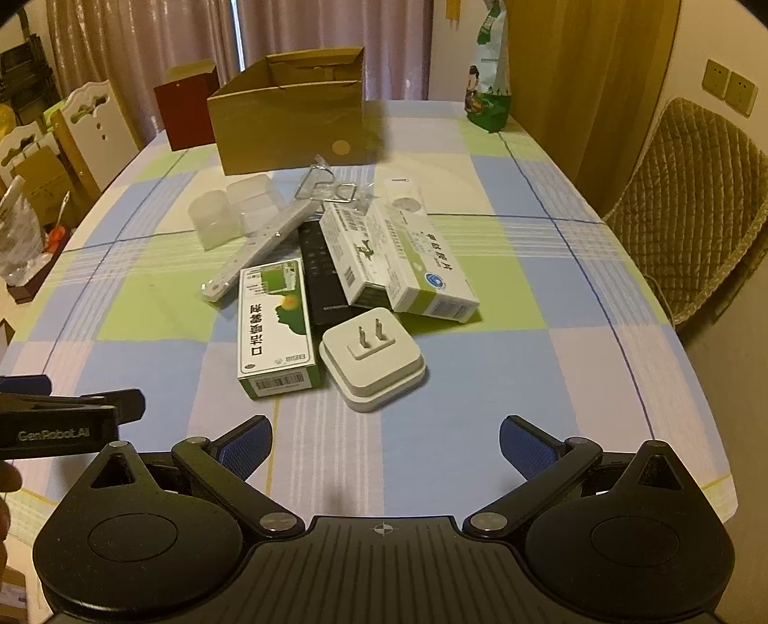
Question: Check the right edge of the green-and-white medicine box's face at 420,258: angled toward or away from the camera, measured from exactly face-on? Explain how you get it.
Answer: Normal (right, down, forward): x=0.43, y=-0.66, z=-0.61
Result: away from the camera

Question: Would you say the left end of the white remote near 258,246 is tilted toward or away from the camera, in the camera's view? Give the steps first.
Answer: Ends: left 204,298; right 315,196
Axis, right to left (right, down, forward): x=-0.56, y=0.70, z=-0.45
Result: toward the camera

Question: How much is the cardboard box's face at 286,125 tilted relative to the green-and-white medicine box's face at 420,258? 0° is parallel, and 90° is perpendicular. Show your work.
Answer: Normal (right, down, forward): x=0.03, y=0.77, z=-0.63
Other normal: x=0.43, y=-0.66, z=-0.61
Result: 83°

